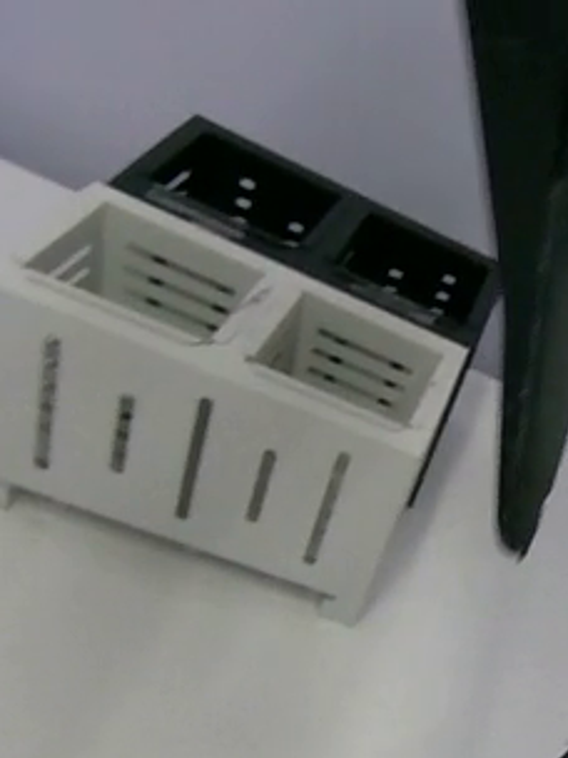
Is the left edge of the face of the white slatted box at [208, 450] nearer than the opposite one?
no
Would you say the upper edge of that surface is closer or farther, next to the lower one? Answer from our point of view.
closer
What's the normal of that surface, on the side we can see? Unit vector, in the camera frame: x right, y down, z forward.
x=-0.33, y=0.51, z=-0.80
